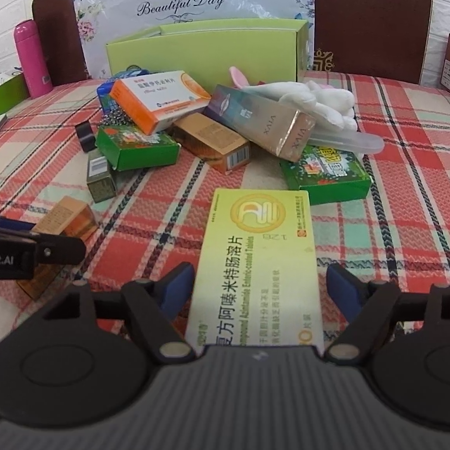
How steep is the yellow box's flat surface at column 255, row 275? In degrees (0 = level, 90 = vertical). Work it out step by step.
Normal (right, down, forward): [-0.10, -0.67, -0.74]
Up: [-0.09, -0.67, -0.73]
Result: 0°
